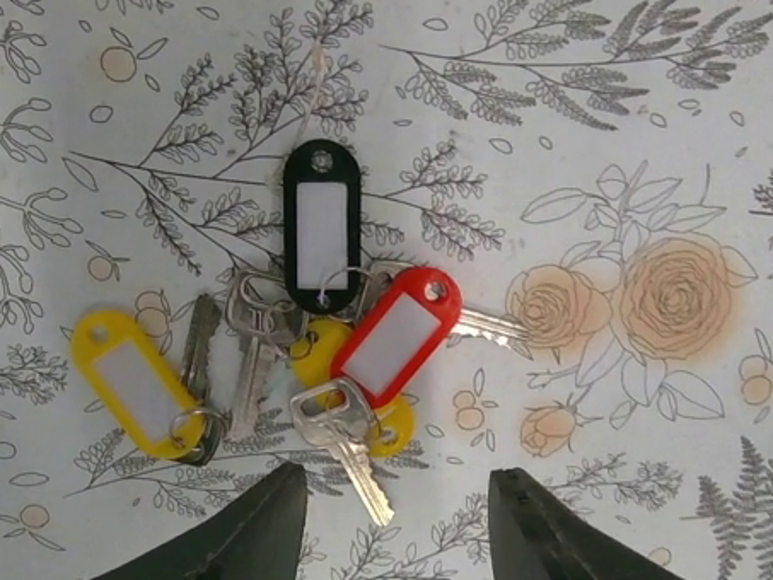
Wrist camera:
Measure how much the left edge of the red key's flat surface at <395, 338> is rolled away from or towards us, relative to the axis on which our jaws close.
towards by 3°
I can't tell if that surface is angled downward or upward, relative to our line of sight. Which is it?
down
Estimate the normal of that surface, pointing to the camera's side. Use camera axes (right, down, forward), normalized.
(0.03, 0.13, -0.99)
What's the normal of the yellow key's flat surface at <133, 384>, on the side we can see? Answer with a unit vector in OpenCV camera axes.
(0.04, 0.04, -1.00)
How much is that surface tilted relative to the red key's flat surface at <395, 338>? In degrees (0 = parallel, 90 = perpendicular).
5°
